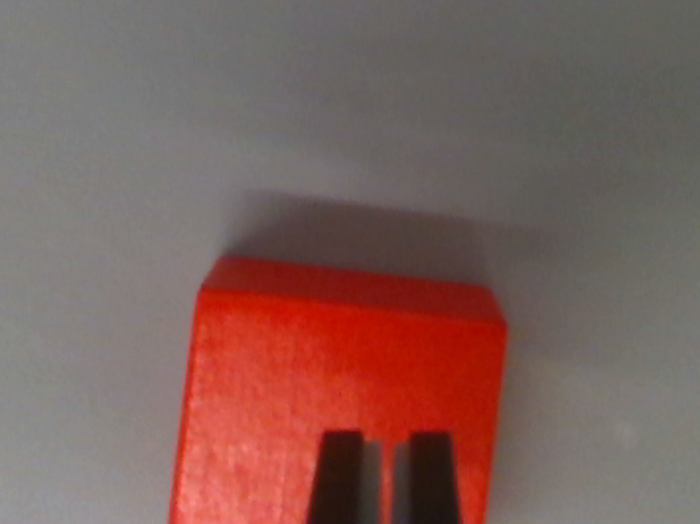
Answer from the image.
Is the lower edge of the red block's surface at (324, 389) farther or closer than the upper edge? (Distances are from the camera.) farther
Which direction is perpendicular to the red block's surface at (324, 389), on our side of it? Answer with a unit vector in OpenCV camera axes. [0.01, 0.19, -0.98]
